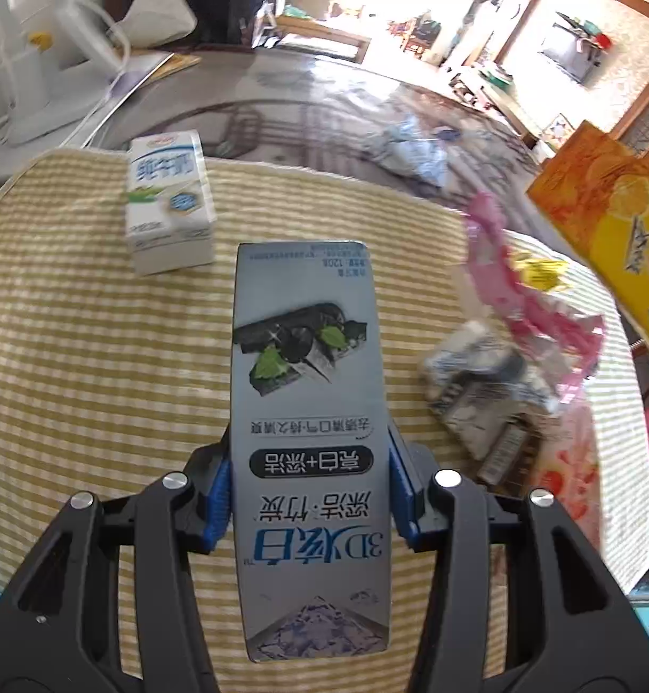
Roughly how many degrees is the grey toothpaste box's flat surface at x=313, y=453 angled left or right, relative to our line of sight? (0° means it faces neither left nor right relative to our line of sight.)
right by 4 deg
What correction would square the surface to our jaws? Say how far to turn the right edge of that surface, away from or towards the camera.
turn it towards the camera by 3 deg
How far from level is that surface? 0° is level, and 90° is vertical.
10 deg
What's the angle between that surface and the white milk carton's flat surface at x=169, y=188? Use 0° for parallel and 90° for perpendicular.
12 deg
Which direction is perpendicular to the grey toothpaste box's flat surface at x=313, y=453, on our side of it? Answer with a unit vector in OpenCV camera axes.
[0.10, -0.32, -0.94]
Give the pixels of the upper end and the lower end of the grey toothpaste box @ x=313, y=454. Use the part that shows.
x=305, y=240 and x=322, y=661
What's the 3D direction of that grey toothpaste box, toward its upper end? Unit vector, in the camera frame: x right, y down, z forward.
[-0.05, -0.95, 0.31]
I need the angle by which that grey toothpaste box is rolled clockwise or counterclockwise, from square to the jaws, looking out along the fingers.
counterclockwise by 3 deg
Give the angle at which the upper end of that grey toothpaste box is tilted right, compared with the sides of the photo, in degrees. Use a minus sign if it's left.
-2
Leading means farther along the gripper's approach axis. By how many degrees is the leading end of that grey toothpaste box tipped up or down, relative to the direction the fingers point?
up by 54 deg
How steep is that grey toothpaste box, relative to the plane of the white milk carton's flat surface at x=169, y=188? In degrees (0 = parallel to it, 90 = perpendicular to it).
4 deg
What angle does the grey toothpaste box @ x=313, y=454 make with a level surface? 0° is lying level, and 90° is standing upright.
4 deg
